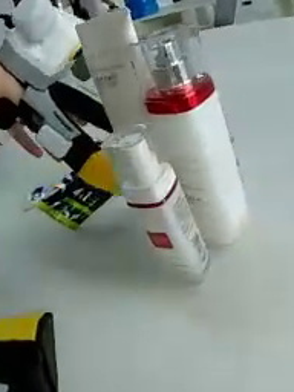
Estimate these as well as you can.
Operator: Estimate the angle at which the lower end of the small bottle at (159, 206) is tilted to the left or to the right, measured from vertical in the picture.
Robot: 28° to the right
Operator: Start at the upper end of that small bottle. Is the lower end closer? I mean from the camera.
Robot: no
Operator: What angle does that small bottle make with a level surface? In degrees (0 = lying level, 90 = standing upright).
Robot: 85°
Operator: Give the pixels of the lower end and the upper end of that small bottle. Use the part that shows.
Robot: (200, 280) and (122, 129)
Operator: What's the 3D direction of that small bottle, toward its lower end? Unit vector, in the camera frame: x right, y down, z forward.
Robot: (0.41, 0.78, 0.47)
